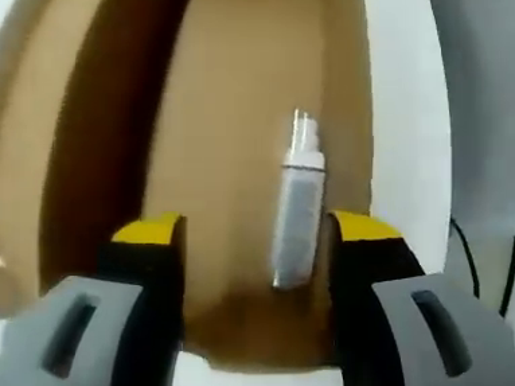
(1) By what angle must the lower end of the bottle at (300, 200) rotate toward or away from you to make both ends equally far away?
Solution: Turn it 2° away from me
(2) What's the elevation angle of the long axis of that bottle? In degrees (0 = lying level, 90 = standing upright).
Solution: 2°
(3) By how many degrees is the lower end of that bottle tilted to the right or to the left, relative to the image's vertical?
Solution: 7° left
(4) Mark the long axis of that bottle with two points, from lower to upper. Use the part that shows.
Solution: (287, 289) and (309, 110)
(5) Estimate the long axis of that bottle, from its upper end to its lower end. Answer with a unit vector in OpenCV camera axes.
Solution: x=-0.14, y=0.99, z=-0.05
